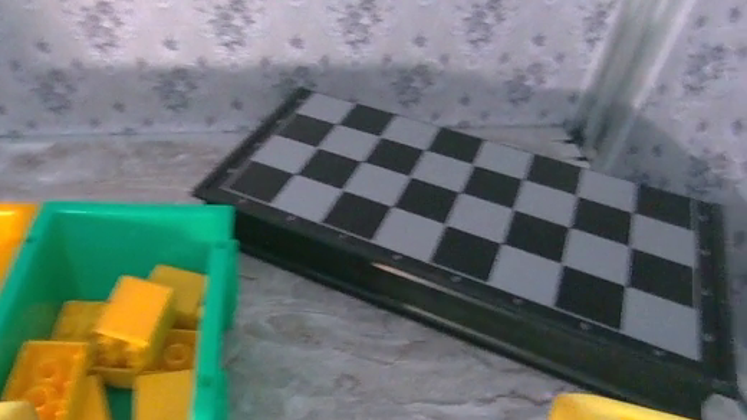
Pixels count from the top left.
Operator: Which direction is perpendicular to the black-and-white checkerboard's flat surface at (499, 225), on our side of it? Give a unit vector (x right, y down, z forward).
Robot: x=0.11, y=-0.74, z=-0.66
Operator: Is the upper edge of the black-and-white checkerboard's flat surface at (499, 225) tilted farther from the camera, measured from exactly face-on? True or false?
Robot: true
